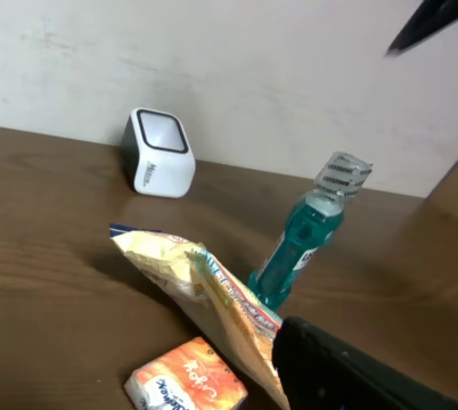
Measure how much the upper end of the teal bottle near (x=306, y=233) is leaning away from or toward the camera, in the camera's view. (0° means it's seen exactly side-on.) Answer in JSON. {"direction": "toward", "degrees": 27}
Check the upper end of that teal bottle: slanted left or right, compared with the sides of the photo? right
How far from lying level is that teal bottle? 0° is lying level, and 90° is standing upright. 86°
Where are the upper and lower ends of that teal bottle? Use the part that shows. (x=355, y=157) and (x=261, y=302)
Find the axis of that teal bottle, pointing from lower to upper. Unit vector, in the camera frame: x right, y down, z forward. x=0.36, y=-0.81, z=-0.45
